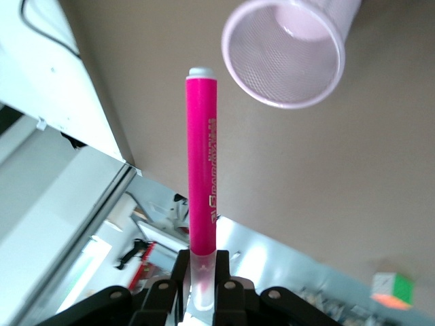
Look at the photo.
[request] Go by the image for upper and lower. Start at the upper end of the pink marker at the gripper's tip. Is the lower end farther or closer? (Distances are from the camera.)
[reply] farther
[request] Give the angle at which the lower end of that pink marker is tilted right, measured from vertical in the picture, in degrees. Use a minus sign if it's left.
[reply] 1
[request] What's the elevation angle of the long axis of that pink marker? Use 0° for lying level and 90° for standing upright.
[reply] 42 degrees
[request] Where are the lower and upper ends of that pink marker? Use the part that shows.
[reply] (203,310) and (201,67)
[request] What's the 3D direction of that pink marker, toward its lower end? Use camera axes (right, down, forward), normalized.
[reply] x=0.00, y=0.97, z=0.24
